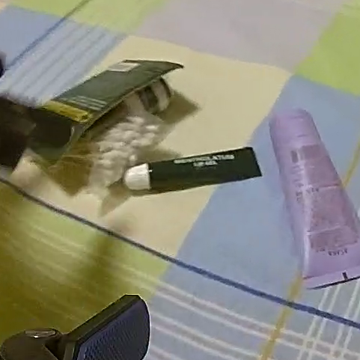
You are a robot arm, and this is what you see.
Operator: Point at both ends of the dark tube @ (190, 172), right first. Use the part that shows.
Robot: (260, 162) and (120, 183)
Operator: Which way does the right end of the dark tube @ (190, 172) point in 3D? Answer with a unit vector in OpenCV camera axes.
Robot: (0.98, -0.15, 0.10)
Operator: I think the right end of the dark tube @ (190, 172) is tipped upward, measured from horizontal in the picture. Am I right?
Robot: Yes.
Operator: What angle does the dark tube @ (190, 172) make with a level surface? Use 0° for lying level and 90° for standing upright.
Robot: 5 degrees.
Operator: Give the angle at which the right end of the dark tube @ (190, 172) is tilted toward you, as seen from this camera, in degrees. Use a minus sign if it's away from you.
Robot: -7
